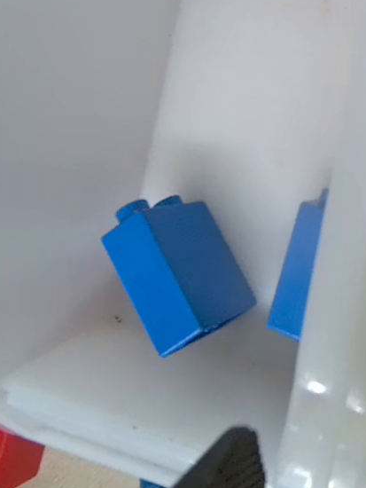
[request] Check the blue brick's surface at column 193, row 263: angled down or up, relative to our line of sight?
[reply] Up.
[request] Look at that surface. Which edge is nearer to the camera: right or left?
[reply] The left edge.
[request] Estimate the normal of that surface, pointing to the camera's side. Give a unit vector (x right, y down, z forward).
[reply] (0.64, -0.49, -0.59)
